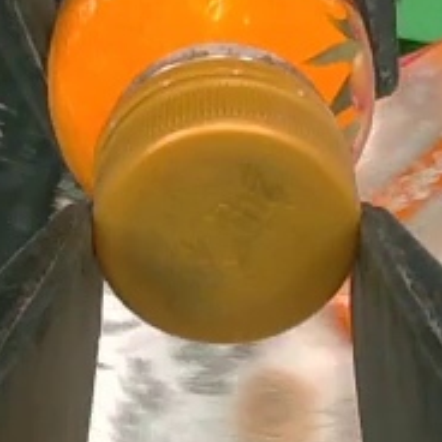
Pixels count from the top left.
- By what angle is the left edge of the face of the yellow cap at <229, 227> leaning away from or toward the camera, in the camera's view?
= Toward by 2 degrees
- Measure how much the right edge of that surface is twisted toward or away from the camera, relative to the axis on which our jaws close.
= Away by 3 degrees
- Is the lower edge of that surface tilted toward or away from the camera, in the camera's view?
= Away
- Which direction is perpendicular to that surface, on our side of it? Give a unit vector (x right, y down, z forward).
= x=0.02, y=0.49, z=-0.87
